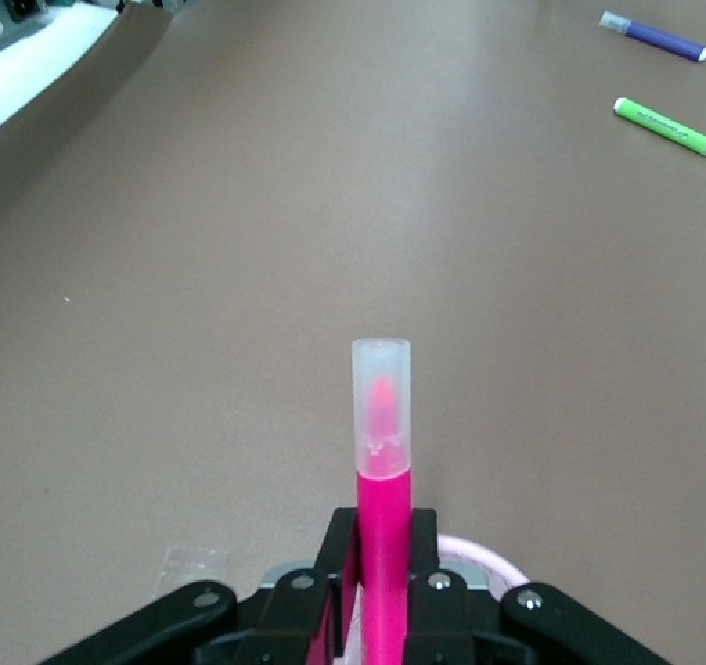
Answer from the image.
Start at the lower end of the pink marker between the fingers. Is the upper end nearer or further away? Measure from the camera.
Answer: Nearer
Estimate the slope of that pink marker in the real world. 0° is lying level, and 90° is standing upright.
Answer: 43 degrees
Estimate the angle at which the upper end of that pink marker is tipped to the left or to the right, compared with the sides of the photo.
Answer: 1 degree left
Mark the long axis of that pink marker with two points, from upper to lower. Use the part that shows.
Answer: [381, 339] and [386, 664]
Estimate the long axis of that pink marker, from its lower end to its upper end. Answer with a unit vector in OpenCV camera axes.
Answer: [-0.02, -0.99, -0.11]
